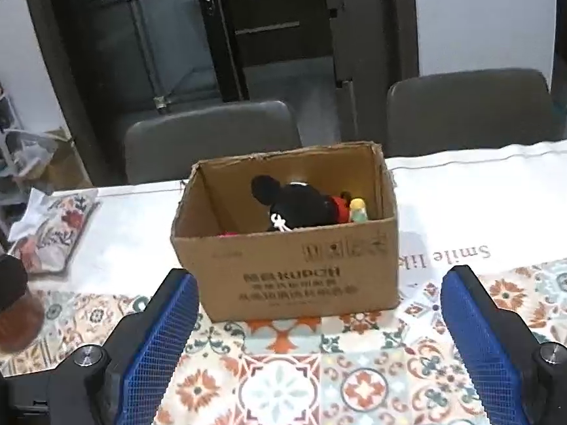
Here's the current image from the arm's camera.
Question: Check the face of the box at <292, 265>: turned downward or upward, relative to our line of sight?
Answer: Downward

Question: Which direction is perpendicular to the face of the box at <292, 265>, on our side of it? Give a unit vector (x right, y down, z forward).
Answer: (-0.06, 0.66, -0.75)

